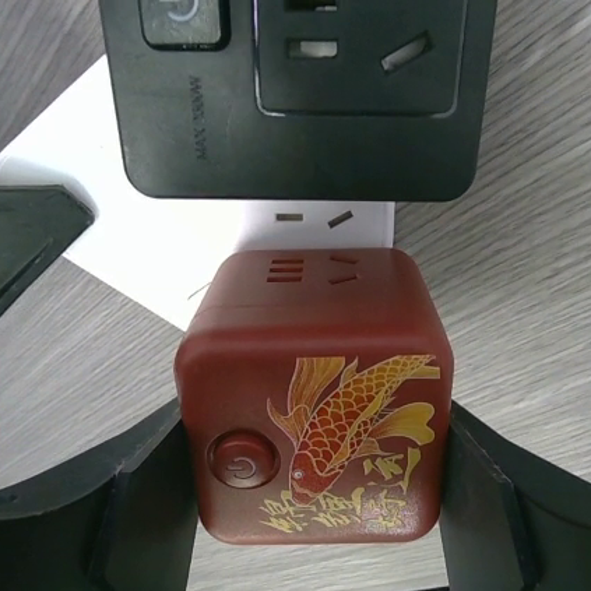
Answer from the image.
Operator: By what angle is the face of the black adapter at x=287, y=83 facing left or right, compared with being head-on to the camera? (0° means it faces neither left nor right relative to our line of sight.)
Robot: 7° left.
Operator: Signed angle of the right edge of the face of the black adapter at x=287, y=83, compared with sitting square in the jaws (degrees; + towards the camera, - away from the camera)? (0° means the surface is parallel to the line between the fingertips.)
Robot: 3
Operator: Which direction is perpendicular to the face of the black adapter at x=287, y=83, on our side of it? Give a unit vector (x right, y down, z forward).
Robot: (-0.11, 0.45, -0.89)
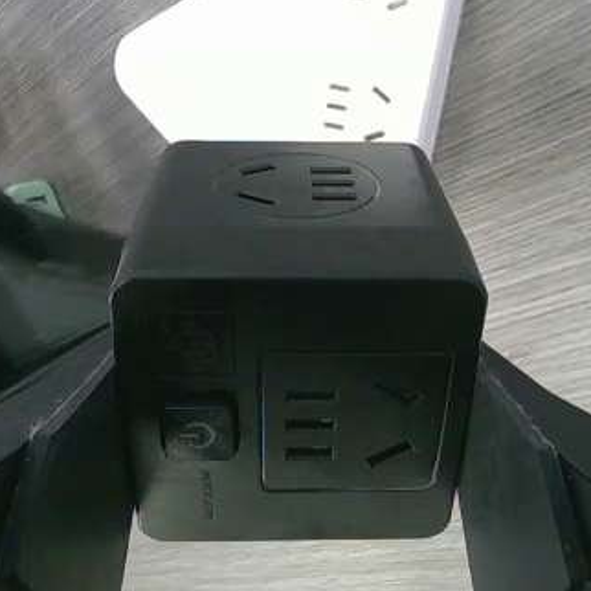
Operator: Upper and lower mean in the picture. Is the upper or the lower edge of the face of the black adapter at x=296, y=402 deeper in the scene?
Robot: The lower edge.
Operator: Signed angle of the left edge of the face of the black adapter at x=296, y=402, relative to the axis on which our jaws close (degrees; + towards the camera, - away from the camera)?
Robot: 2
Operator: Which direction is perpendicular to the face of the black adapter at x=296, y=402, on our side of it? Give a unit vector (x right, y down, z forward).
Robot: (0.00, 0.49, -0.87)
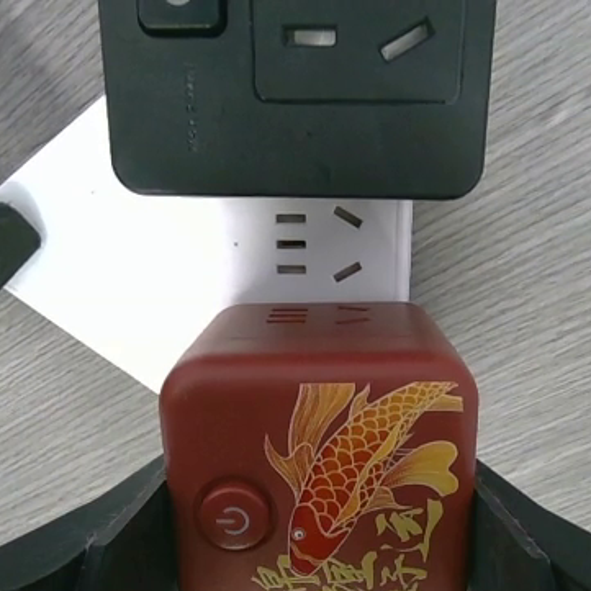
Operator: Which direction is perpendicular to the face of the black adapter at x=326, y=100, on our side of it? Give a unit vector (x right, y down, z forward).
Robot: (-0.17, 0.28, -0.94)
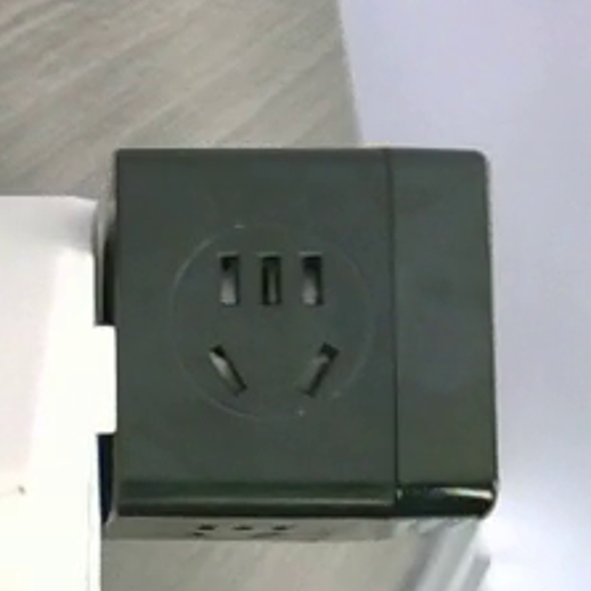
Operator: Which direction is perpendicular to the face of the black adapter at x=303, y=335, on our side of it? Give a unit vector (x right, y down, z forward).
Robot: (0.16, -0.30, -0.94)
